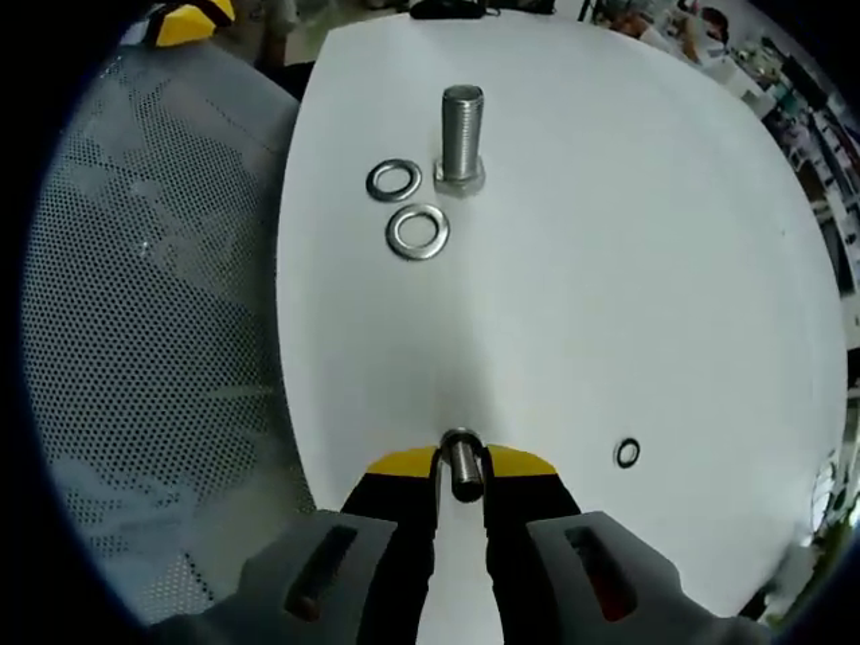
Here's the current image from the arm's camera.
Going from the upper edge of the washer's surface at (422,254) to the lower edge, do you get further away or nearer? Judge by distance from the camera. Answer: nearer
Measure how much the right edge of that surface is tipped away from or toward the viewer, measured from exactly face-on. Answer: 5° toward the viewer
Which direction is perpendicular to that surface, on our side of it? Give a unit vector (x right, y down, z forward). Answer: [-0.06, -0.18, -0.98]
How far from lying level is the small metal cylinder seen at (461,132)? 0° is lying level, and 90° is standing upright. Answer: 88°
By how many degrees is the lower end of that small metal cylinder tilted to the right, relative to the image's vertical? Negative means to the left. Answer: -2
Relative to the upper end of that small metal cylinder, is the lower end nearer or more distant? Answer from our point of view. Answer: more distant
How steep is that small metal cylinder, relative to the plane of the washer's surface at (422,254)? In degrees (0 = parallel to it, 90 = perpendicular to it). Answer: 88°
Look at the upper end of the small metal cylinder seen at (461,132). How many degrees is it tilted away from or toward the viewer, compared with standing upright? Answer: 2° away from the viewer
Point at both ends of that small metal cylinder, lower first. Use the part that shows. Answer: (460,181) and (463,84)
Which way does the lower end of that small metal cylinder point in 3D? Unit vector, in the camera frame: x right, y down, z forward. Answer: [0.07, 0.22, 0.97]
